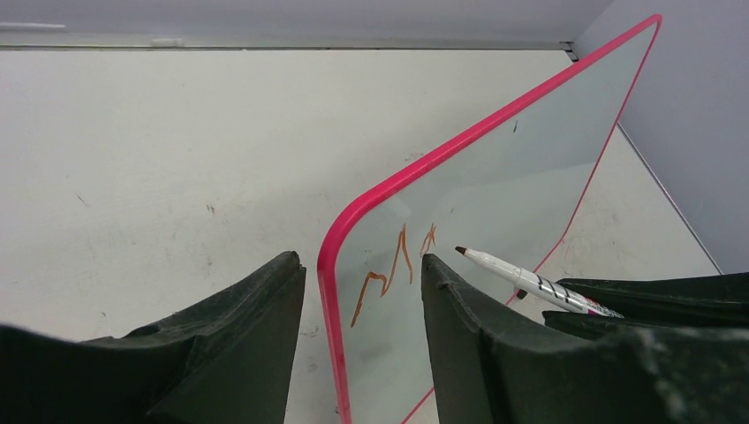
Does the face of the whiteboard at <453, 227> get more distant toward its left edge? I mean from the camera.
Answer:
no
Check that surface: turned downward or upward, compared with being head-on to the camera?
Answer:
downward
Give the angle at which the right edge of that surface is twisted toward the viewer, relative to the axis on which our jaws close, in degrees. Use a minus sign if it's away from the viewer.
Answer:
-46
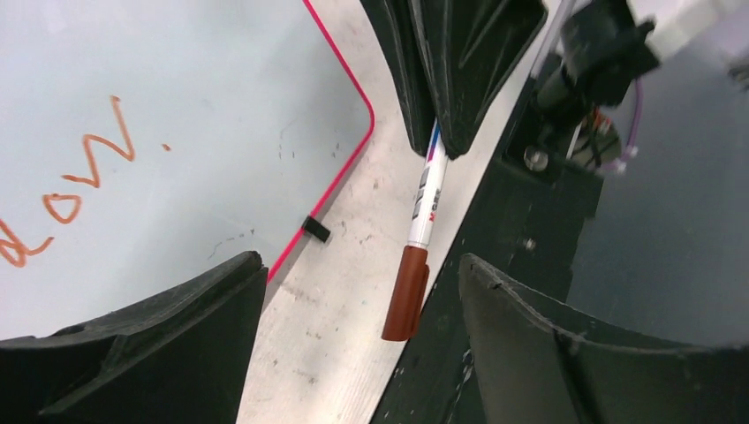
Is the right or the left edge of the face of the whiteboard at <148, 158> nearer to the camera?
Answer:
the left edge
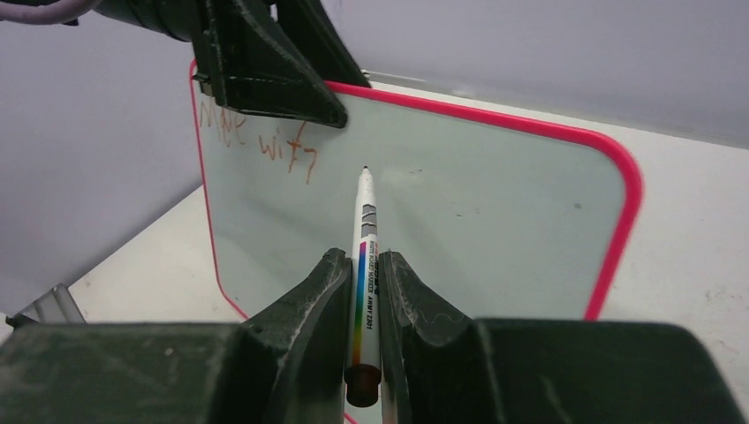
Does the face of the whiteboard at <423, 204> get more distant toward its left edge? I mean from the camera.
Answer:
yes
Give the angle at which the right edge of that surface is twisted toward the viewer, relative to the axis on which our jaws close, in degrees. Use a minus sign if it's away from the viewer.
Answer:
42
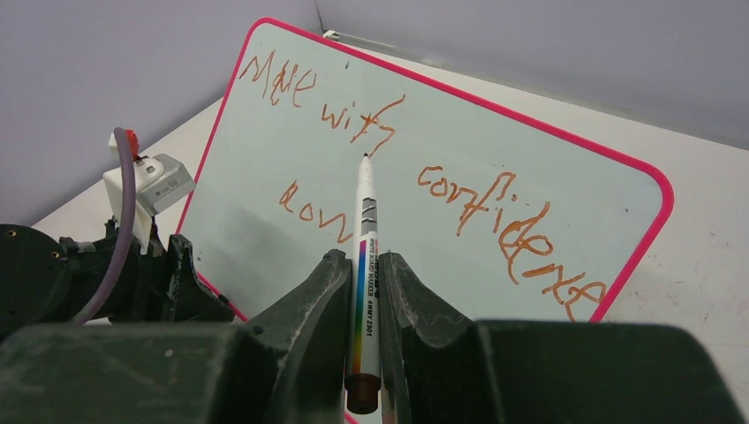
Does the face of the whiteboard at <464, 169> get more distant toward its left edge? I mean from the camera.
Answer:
yes
